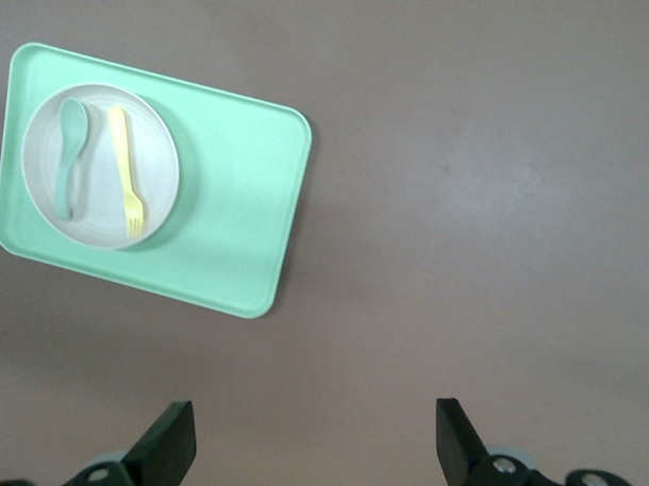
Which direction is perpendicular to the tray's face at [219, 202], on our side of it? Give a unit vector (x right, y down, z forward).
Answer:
[-0.11, 0.11, -0.99]
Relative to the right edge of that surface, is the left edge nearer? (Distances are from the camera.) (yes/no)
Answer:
No.
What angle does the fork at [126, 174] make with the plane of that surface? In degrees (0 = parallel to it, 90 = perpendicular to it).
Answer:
1 degree.
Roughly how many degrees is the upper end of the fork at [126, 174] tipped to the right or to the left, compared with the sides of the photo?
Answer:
11 degrees to the left.
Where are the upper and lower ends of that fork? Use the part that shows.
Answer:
[113, 106] and [138, 237]
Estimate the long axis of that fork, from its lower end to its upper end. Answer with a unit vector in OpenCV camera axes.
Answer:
[-0.14, -0.99, -0.08]
